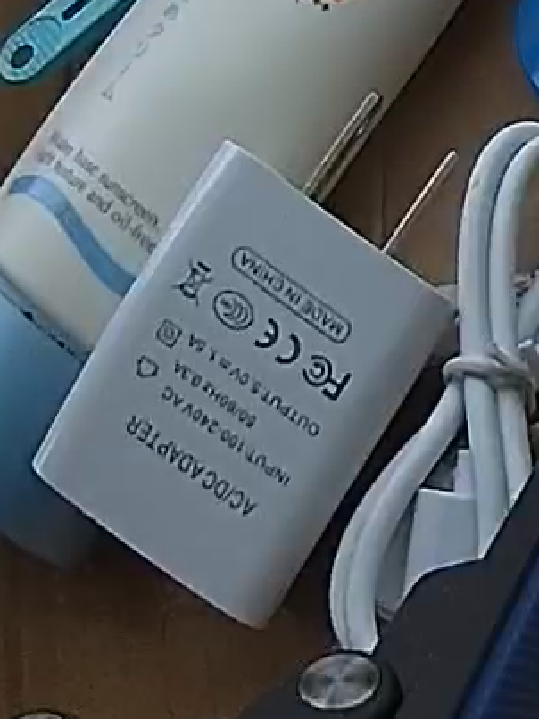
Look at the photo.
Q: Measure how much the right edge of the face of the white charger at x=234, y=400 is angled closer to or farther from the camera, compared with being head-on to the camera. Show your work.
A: Normal (right, down, forward): (-0.11, 0.00, -0.99)
Result: Closer by 8°.
